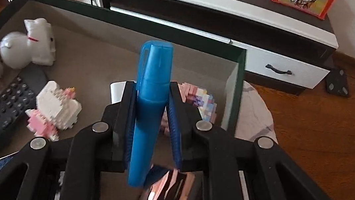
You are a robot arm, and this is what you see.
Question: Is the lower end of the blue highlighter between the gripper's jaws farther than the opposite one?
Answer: yep

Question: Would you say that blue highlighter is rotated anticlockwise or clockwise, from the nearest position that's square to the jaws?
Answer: clockwise

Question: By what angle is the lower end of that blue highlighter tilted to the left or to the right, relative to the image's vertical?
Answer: to the left by 10°

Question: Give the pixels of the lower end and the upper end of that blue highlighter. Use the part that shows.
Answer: <135, 187> and <161, 41>

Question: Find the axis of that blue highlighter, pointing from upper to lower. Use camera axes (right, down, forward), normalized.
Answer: x=-0.19, y=0.89, z=0.41

